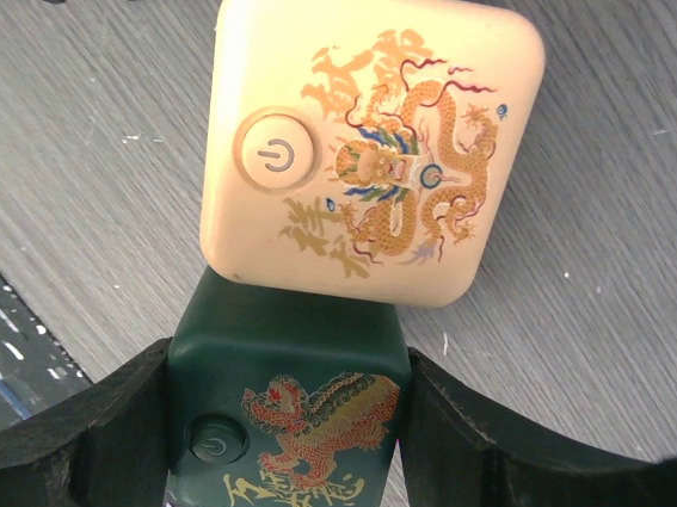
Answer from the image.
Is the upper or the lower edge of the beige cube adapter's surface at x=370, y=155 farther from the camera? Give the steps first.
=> Normal (right, down, forward): [0.04, 0.32, -0.95]
Result: lower
